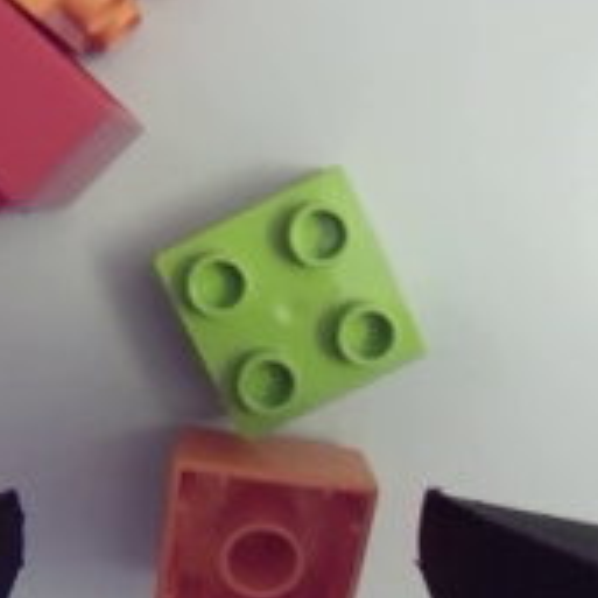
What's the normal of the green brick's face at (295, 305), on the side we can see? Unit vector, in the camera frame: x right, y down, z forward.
(0.07, 0.14, -0.99)
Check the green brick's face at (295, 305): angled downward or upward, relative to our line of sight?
down
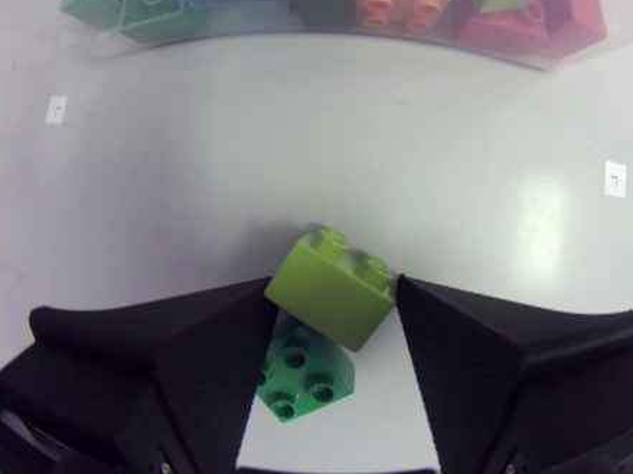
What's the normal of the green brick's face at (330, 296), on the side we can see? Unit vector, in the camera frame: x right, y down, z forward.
(-0.07, 0.08, -0.99)
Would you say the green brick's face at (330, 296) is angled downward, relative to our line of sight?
yes
